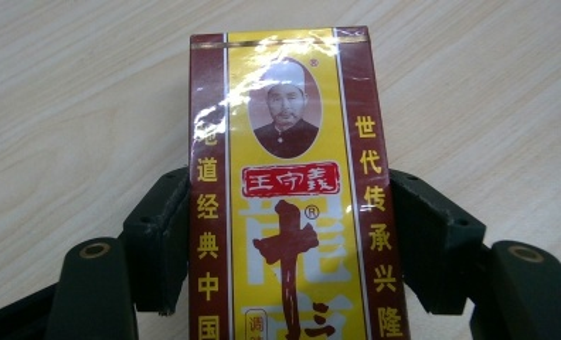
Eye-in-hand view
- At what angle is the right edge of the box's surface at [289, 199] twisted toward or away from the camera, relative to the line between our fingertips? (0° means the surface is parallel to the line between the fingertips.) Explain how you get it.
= Normal (right, down, forward): (0.06, -0.18, -0.98)
Line between the fingertips: (1.00, 0.00, 0.06)
Result: 0 deg
